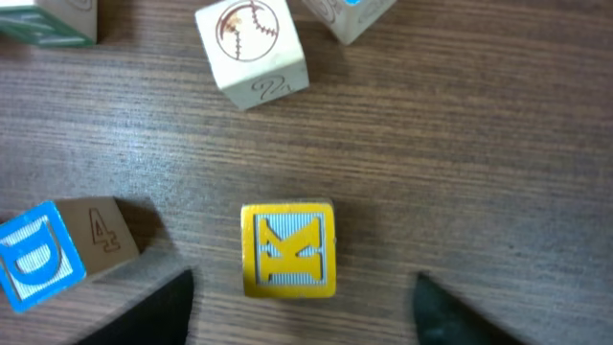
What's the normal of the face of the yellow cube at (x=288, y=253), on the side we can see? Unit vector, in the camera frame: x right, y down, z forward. (-0.06, -0.02, -1.00)
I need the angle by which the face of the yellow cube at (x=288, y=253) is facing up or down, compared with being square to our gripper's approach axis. Up by 26°
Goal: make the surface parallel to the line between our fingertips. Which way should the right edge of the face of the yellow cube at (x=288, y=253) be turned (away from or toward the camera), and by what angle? Turn it away from the camera by 3°
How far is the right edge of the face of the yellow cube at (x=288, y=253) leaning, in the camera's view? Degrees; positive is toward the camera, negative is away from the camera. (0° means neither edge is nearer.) 7
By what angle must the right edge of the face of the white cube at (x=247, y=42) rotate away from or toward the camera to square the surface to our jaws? Turn it away from the camera by 5°
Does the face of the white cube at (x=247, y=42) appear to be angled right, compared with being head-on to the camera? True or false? False
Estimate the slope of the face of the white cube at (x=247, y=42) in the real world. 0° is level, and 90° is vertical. 2°
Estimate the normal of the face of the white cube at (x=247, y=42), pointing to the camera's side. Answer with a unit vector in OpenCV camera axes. (-0.08, -0.01, -1.00)
